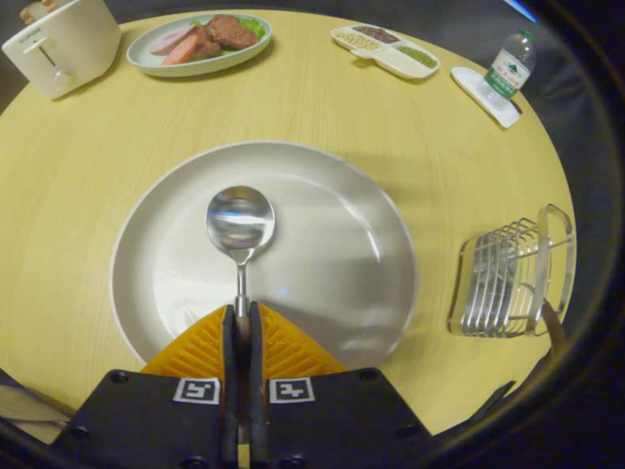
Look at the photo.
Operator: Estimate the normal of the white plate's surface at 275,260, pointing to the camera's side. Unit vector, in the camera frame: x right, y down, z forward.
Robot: [0.18, -0.24, -0.95]
